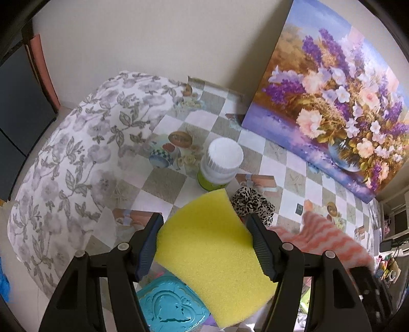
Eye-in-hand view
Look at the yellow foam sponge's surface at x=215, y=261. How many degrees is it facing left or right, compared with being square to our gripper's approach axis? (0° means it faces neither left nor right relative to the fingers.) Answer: right by 2°
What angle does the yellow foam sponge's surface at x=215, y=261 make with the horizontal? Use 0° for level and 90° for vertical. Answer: 6°
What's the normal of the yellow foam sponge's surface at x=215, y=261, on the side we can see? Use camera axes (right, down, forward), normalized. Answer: (0.05, -0.46, -0.88)
